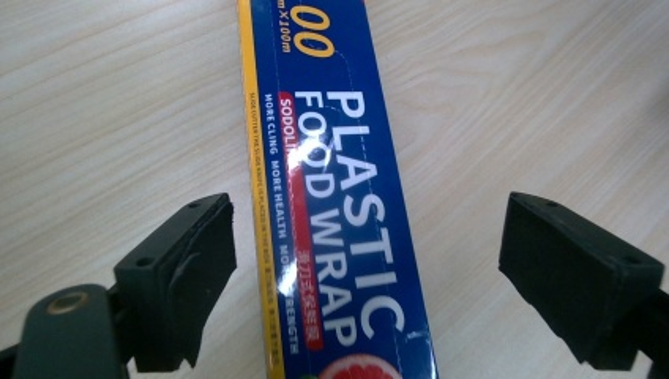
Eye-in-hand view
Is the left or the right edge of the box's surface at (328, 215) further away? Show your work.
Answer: Normal (right, down, forward): [0.18, -0.29, -0.94]
Result: The right edge.
